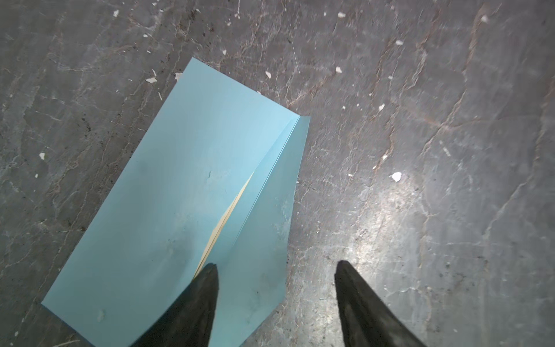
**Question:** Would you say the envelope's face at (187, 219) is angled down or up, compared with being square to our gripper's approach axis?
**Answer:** up

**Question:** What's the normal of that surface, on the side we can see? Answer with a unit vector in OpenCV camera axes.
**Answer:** x=-0.04, y=-0.10, z=-0.99

